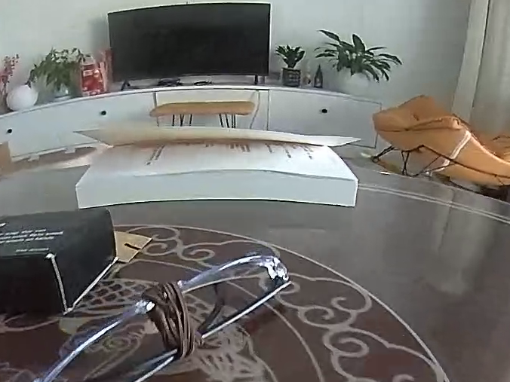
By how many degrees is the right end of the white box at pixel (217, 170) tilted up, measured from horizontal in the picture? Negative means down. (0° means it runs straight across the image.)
0
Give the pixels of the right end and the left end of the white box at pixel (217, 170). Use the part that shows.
(357, 181) and (76, 179)
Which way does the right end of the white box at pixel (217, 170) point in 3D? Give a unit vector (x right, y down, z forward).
x=1.00, y=0.04, z=0.01
